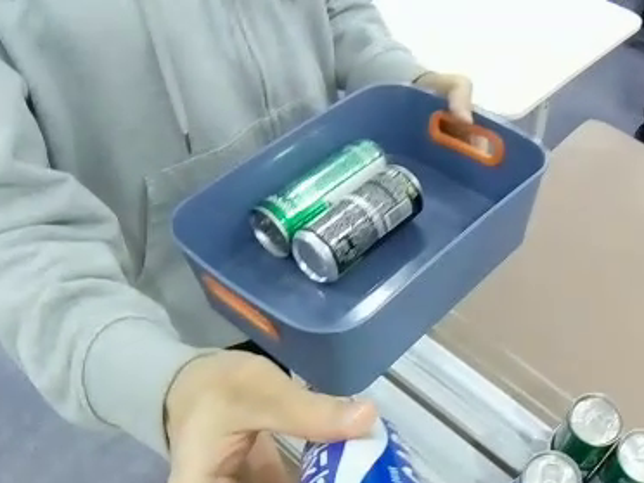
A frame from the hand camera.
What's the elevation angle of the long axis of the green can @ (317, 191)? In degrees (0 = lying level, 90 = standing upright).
0 degrees
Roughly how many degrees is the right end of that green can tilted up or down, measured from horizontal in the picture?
36 degrees up
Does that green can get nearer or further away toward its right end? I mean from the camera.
further away
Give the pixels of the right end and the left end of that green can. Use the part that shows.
(380, 147) and (255, 237)
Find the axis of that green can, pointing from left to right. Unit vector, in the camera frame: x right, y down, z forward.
(0.72, -0.57, 0.40)
